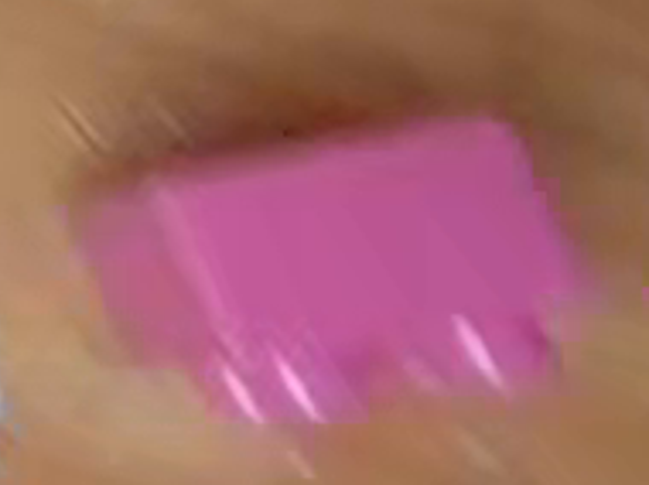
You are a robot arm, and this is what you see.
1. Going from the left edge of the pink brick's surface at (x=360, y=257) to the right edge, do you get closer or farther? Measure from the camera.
Farther.
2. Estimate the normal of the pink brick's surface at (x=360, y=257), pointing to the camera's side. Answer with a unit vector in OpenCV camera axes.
(0.30, -0.09, -0.95)
